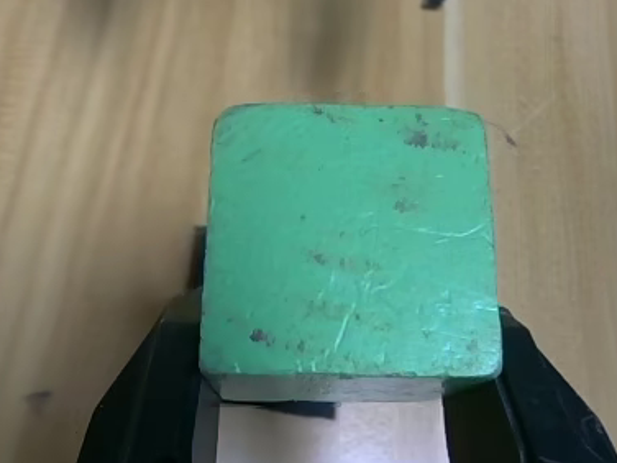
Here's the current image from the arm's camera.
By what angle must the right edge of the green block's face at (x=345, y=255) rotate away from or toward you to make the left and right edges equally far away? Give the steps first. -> Normal (right, down, forward): [0.06, -0.34, -0.94]
Result: turn it 7° toward me
